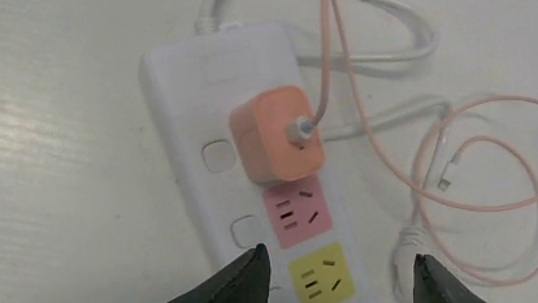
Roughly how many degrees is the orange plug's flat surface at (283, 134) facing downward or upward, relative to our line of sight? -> 7 deg up.
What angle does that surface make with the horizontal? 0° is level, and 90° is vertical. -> 3 deg.
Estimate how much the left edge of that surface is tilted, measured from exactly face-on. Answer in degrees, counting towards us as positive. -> 19
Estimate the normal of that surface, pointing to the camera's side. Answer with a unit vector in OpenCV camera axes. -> (0.30, -0.09, -0.95)
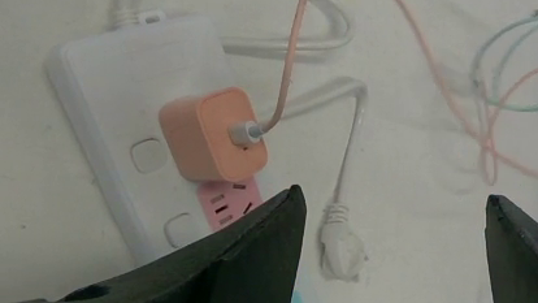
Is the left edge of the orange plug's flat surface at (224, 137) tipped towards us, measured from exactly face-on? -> Yes.
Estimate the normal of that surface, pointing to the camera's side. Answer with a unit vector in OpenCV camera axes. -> (0.53, -0.02, -0.85)
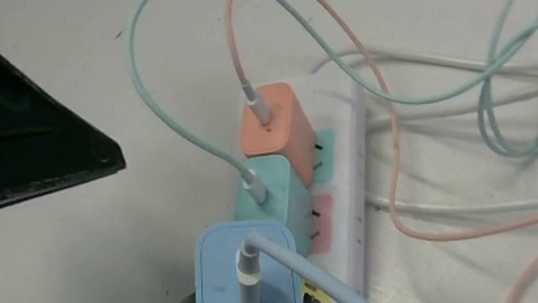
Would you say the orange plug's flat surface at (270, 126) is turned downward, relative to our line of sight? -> No.
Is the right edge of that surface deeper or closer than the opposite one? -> Closer.
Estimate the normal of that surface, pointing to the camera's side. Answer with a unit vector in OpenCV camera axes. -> (-0.35, -0.51, -0.78)
